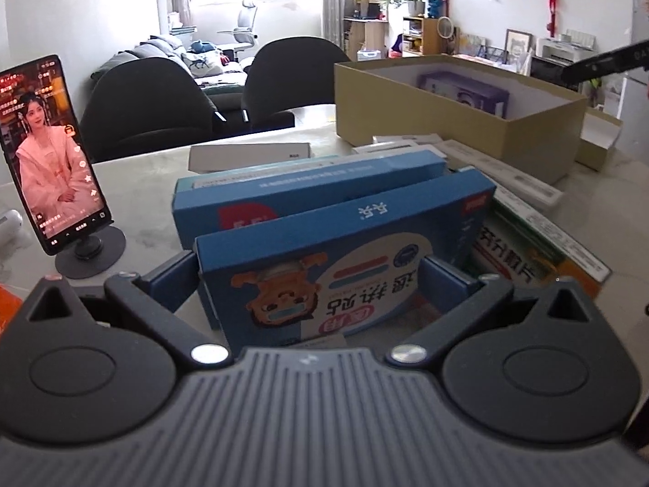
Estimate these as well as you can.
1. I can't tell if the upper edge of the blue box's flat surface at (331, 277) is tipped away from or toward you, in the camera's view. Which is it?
Toward me.
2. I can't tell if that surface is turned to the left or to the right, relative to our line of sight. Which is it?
To the right.
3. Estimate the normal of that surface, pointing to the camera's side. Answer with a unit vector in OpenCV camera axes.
(0.42, 0.63, -0.65)
